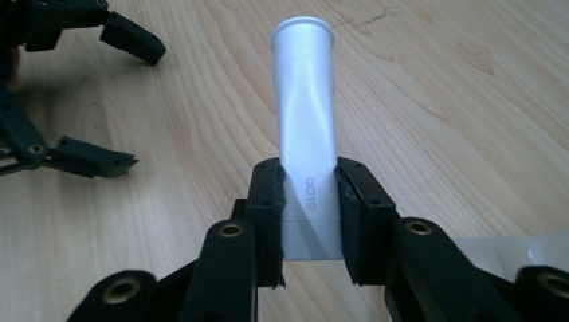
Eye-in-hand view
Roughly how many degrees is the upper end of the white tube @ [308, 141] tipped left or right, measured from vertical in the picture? Left by 2 degrees.
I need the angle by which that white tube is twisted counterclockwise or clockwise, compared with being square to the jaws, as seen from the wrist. Counterclockwise by 1 degree.
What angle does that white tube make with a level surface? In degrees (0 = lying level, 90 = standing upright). 11 degrees.
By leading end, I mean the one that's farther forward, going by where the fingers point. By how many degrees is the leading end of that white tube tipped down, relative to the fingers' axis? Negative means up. -56
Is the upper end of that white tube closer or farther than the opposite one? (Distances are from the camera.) Farther.
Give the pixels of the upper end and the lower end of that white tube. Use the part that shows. [304, 17] and [311, 259]
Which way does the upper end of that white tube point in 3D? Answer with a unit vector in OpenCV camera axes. [-0.01, -0.96, 0.27]
